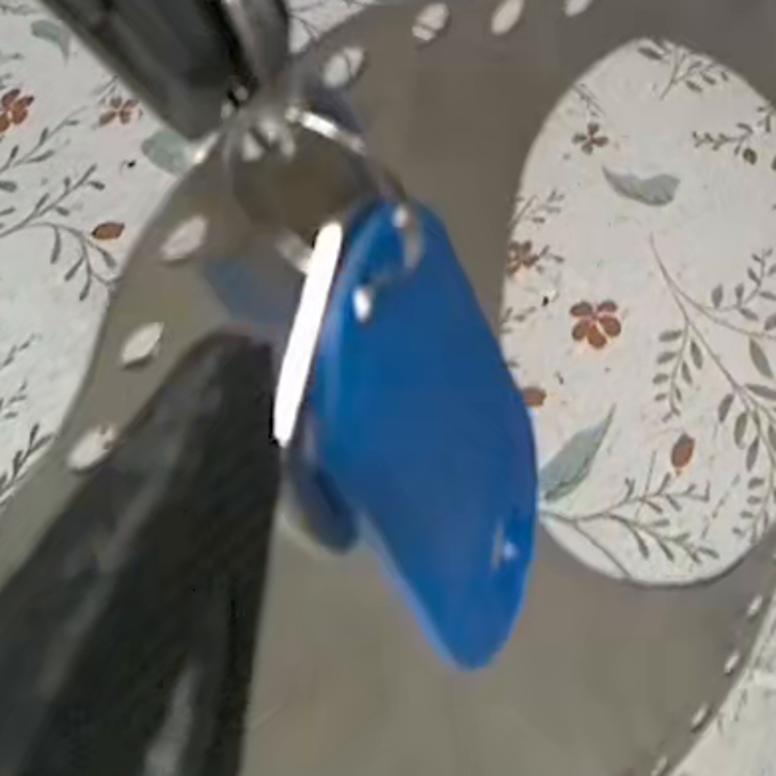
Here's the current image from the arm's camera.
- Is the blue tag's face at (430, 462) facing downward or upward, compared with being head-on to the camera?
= downward
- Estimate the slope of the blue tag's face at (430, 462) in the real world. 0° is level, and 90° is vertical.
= 77 degrees
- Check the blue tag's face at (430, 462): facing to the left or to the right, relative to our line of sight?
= to the right
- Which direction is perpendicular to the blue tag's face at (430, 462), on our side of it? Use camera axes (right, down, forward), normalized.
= (0.79, 0.16, -0.60)
